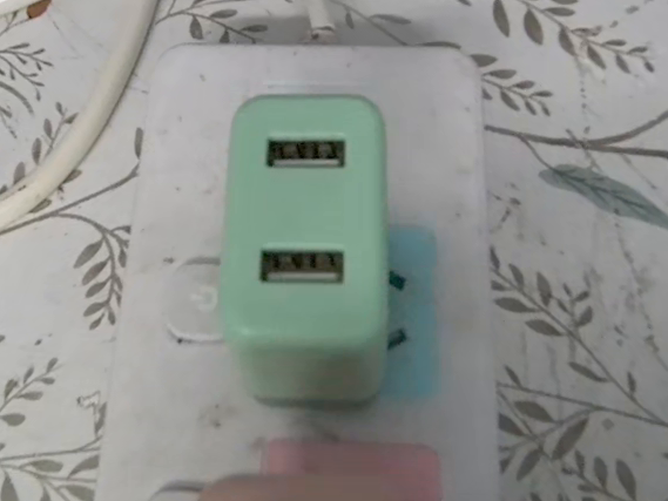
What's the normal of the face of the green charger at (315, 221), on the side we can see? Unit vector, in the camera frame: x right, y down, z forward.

[0.00, -0.35, -0.94]

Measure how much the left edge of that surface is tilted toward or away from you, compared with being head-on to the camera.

1° away from me

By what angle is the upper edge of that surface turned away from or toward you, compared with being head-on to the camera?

22° away from me

